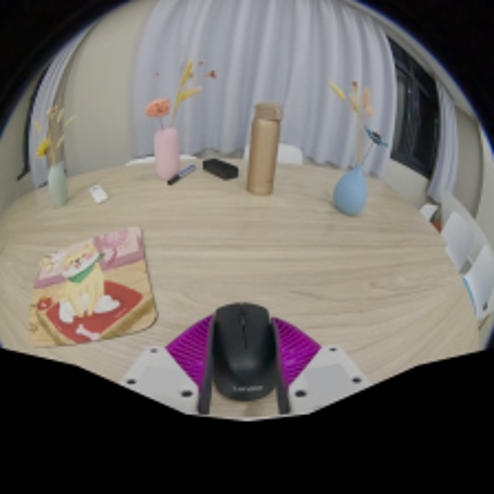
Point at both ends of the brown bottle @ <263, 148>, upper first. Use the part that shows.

<267, 103> and <259, 194>

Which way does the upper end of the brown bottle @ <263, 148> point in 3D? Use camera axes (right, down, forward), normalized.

(0.06, -0.76, -0.64)

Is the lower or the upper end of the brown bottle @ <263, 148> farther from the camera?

Lower.

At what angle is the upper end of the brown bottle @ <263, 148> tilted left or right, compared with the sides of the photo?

Right by 5°.

